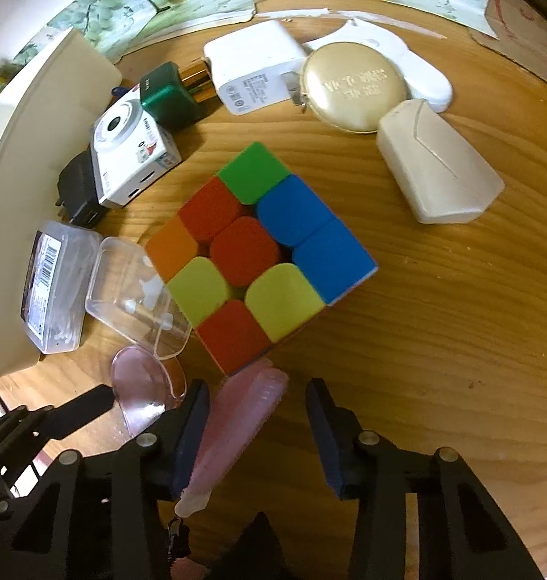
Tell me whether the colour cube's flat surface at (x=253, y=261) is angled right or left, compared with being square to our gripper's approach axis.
Left.
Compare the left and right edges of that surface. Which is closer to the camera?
The right edge.
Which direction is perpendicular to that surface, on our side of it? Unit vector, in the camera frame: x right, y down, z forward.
[-0.24, -0.05, -0.97]
